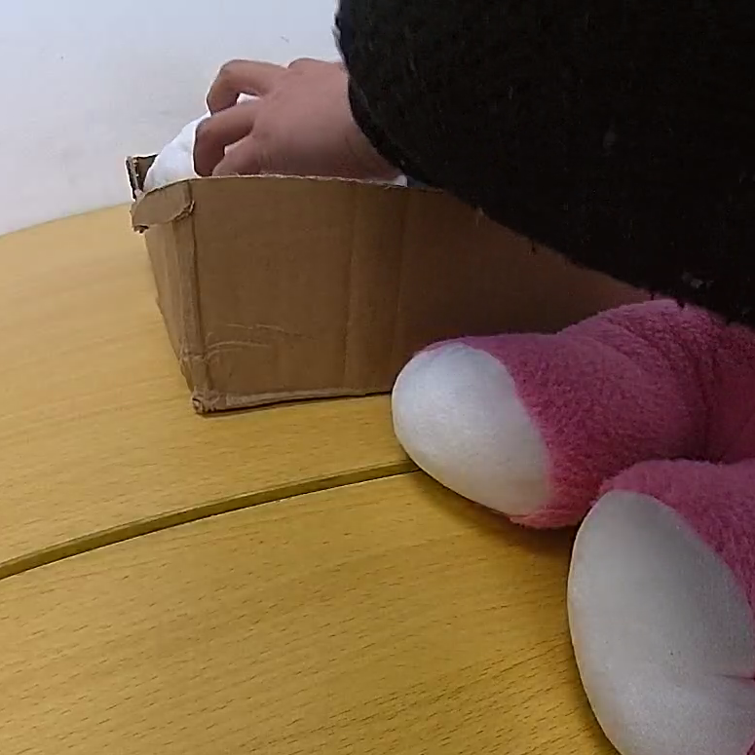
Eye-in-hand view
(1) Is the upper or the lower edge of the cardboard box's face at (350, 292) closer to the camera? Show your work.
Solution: Normal (right, down, forward): [0.29, 0.40, -0.87]
Result: upper
